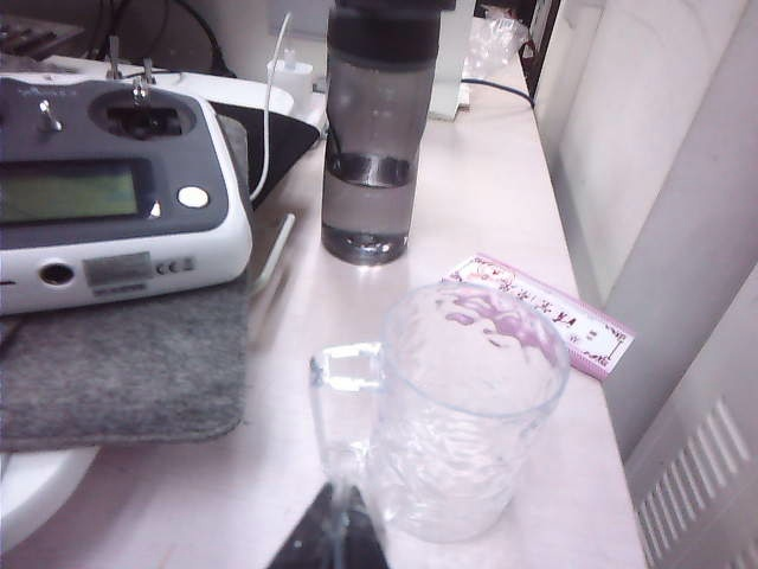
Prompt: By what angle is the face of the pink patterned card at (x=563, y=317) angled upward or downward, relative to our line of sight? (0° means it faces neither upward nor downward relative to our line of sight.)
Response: Upward by 51°.

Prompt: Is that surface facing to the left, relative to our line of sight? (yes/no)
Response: No.

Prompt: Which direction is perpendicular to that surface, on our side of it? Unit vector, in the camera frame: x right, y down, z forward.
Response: x=0.11, y=-0.77, z=-0.63

